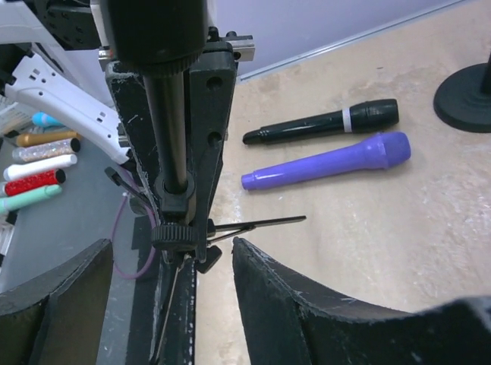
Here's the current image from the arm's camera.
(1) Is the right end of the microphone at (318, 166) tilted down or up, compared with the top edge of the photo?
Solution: up
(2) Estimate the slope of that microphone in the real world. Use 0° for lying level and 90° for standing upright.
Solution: 5°
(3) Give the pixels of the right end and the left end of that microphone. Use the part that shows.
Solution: (410, 146) and (241, 183)
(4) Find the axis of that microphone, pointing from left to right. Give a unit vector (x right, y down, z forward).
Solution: (0.92, -0.21, -0.33)
